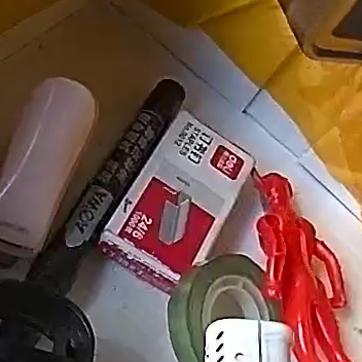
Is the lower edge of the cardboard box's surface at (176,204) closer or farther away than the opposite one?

Closer.

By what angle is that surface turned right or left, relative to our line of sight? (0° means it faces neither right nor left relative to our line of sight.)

Right by 26°.

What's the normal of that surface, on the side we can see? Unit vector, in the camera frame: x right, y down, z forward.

(0.39, -0.47, -0.79)

